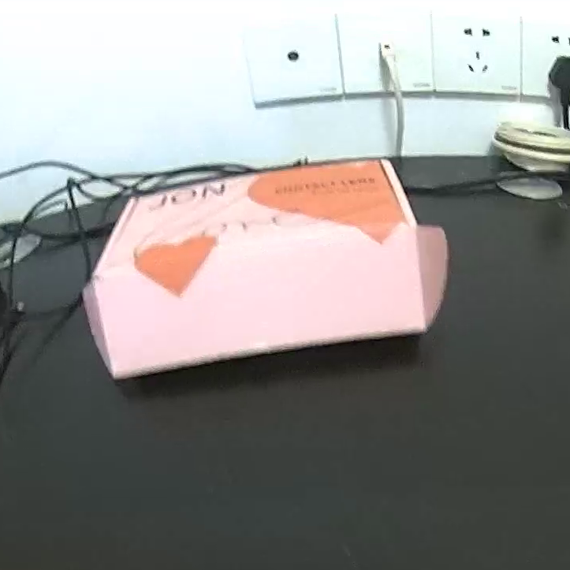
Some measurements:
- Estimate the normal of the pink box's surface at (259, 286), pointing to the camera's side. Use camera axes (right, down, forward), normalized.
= x=-0.06, y=0.08, z=-1.00
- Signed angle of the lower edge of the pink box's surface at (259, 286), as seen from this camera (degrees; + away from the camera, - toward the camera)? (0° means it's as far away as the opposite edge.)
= 5
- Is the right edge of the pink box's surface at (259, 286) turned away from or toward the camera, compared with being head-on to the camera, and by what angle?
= 6° toward.
